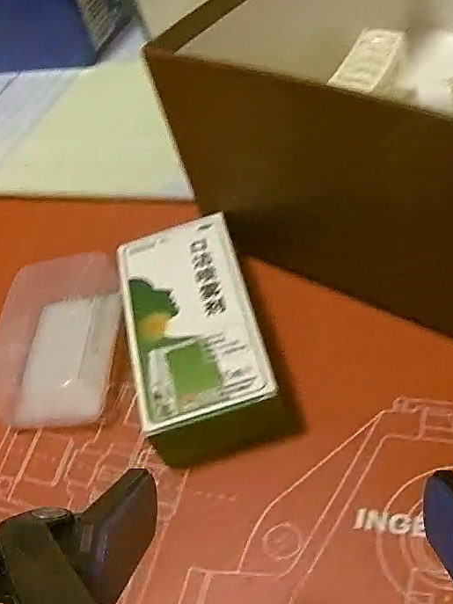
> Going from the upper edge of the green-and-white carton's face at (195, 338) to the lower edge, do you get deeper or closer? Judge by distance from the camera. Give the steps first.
Normal (right, down, forward): x=-0.25, y=-0.64, z=-0.73
Result: Closer.
